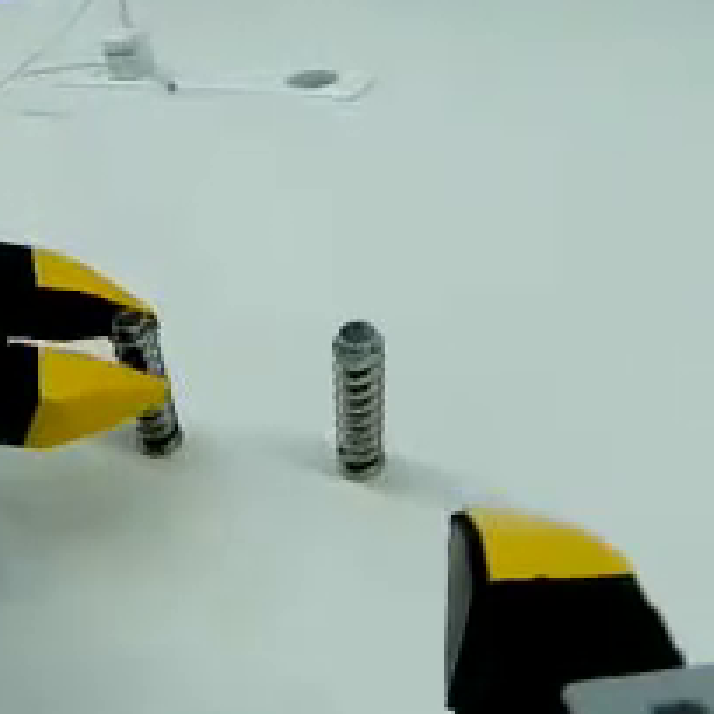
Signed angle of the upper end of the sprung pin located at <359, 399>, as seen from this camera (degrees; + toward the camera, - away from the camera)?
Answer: 43
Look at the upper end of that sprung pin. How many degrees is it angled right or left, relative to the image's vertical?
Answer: 2 degrees left
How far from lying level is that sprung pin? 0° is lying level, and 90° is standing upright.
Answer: 88 degrees
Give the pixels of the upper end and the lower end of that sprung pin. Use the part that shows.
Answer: <356, 320> and <361, 478>
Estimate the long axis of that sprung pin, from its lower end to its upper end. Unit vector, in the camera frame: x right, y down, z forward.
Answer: x=-0.05, y=-0.77, z=-0.64
